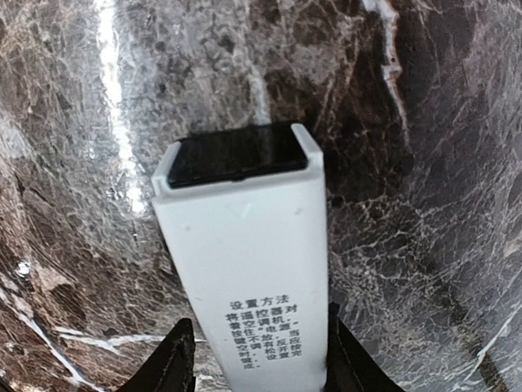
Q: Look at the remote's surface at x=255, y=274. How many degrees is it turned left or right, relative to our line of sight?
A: 3 degrees right.
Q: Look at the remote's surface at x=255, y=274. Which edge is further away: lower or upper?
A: Lower.
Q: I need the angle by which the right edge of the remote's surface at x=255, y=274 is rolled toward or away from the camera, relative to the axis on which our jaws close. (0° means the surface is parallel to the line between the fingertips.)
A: 3 degrees away.
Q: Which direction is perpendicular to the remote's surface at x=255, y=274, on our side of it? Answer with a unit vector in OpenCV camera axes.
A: (0.05, 0.48, -0.87)
